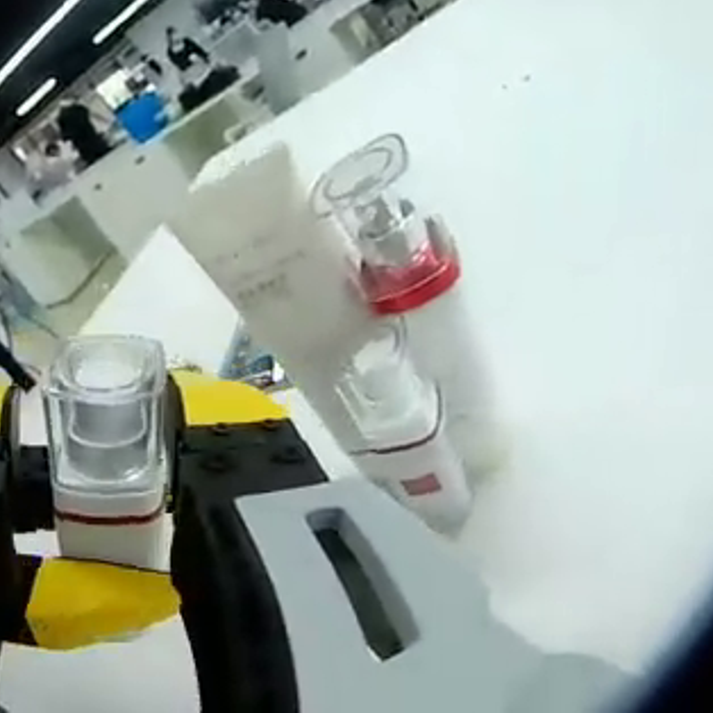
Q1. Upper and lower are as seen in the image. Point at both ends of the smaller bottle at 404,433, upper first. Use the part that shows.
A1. 360,331 and 441,535

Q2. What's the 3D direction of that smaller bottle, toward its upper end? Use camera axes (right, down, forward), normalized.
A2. [-0.39, -0.74, -0.54]

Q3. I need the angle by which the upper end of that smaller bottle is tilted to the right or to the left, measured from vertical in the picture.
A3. 22 deg to the left.

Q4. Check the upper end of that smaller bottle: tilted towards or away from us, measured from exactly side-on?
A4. Towards us.

